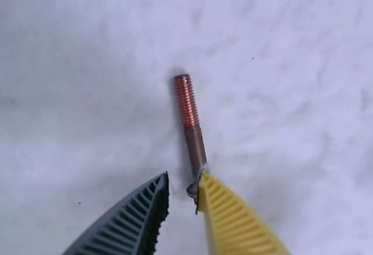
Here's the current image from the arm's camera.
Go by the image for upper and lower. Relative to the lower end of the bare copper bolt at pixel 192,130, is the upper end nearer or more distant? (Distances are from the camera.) Nearer.
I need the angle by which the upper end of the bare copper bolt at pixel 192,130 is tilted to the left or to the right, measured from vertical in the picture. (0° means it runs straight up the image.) 10° left.
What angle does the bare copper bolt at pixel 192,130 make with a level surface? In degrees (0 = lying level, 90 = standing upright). 4°.
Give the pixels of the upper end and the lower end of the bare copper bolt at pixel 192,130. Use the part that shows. 182,74 and 202,186
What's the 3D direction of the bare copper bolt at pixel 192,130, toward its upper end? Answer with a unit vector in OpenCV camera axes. [-0.18, -0.95, -0.27]
